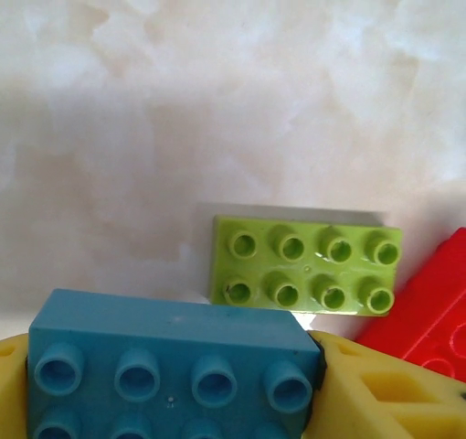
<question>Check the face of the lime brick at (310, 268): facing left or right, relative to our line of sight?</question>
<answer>right</answer>
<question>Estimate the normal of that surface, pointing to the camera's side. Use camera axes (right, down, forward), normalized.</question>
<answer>(0.21, 0.06, -0.98)</answer>
